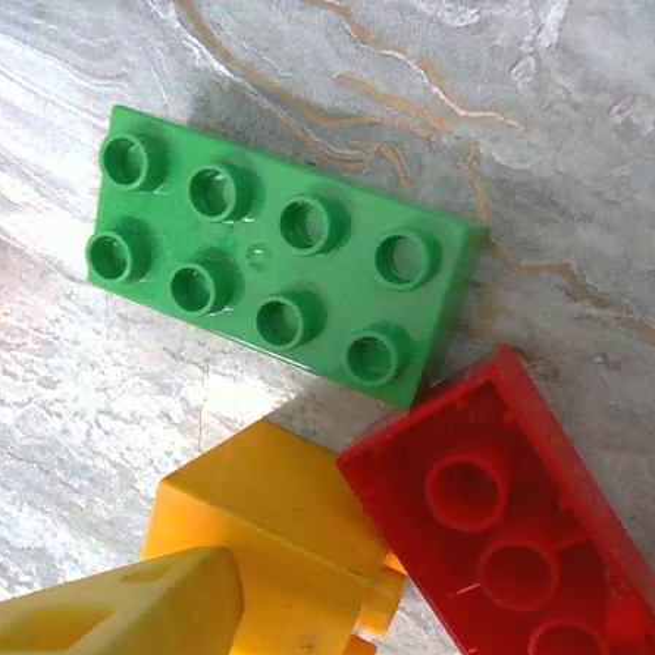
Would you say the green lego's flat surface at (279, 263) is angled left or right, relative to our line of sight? left
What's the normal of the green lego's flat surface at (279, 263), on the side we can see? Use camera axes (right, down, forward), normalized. x=-0.39, y=0.14, z=-0.91
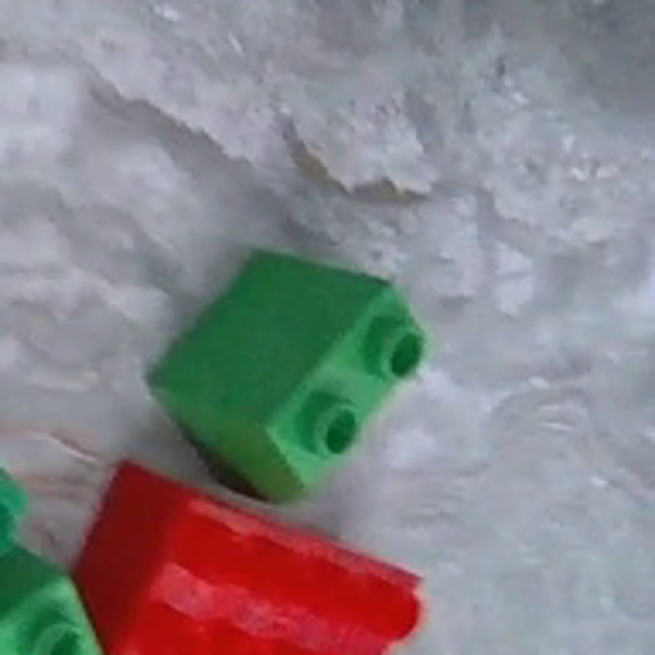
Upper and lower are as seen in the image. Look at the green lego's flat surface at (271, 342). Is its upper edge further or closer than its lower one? further
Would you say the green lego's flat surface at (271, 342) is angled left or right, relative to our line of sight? left
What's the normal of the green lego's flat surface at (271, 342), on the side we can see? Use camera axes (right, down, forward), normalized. x=-0.37, y=-0.65, z=-0.67
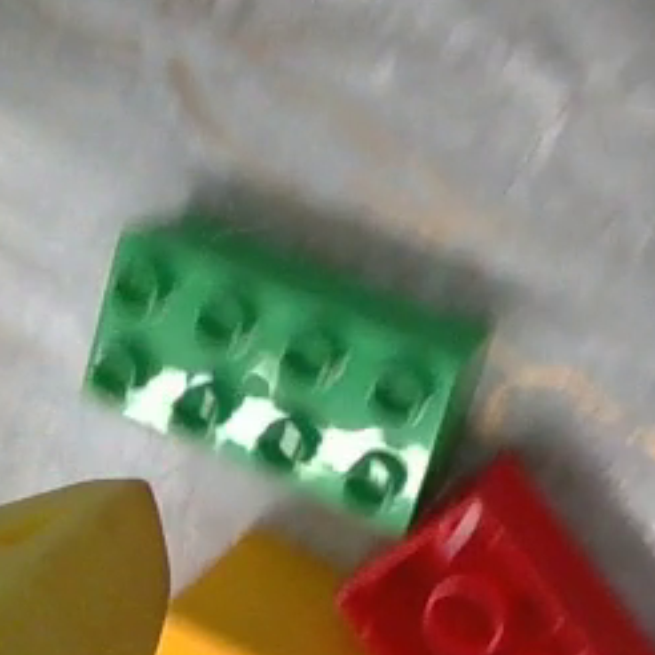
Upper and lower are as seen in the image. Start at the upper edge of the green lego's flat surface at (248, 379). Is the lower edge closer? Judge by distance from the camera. no
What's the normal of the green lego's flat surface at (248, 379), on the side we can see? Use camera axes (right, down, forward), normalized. x=-0.40, y=0.19, z=-0.90
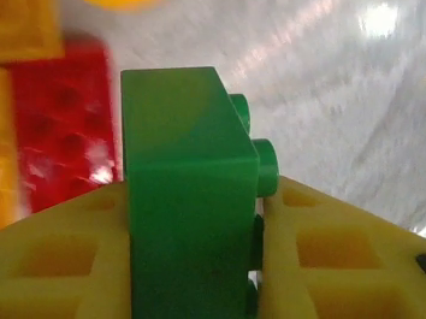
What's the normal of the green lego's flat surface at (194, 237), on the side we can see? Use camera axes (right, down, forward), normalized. x=0.17, y=0.54, z=-0.82
